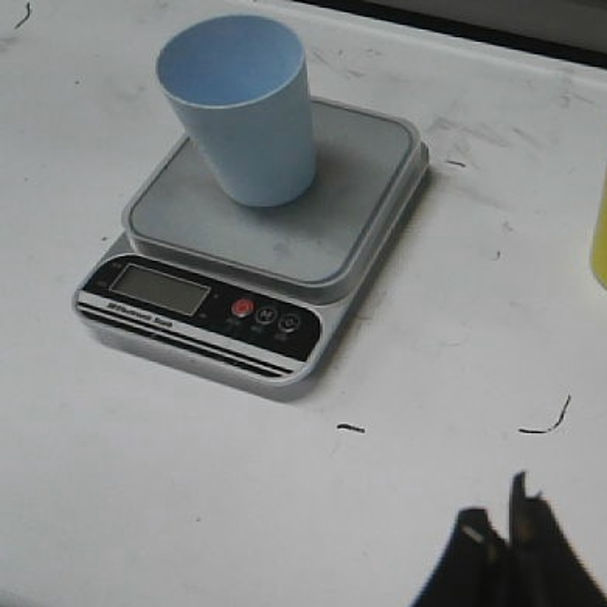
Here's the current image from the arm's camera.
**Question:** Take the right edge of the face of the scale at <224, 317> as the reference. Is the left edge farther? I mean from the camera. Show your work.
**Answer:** Normal (right, down, forward): x=-0.23, y=-0.51, z=-0.83
Result: Yep.

